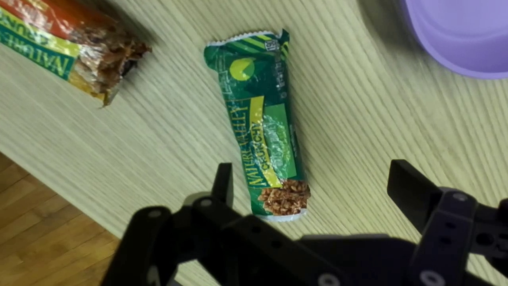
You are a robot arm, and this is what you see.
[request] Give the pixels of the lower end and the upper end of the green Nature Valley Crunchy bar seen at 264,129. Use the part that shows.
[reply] 283,221 and 244,34
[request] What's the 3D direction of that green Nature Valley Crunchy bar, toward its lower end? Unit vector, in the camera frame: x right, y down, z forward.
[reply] (0.20, 0.90, 0.38)
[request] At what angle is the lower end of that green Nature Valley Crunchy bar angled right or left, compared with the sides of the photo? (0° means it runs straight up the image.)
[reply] 12° right
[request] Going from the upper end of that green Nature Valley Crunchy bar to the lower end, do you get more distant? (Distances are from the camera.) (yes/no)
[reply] yes
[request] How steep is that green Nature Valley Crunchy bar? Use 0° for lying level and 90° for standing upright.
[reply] 5°
